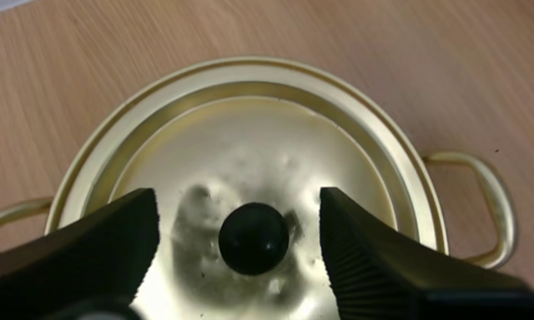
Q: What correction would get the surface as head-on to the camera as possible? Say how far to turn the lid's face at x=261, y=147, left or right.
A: Turn it left by 1°.
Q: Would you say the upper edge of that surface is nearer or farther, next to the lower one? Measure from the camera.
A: Farther.
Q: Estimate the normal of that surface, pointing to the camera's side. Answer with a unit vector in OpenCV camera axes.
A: [0.04, -0.27, -0.96]
